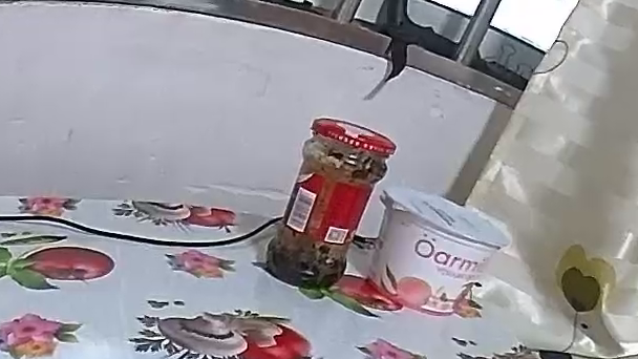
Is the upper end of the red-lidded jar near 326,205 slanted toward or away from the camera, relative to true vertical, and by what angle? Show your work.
Ends: upper 351,123; lower 303,287
Axis, lower to upper (right, down, forward): x=0.25, y=-0.95, z=-0.21
Up: x=0.31, y=-0.93, z=-0.21
Result: 1° toward the camera
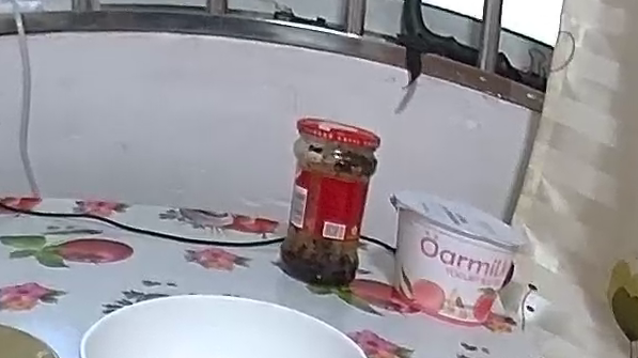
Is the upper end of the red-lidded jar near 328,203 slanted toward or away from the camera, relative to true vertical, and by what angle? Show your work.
Ends: upper 340,122; lower 315,284
Axis, lower to upper (right, down, forward): x=0.17, y=-0.97, z=-0.19
Up: x=0.17, y=-0.97, z=-0.18
Result: 0°
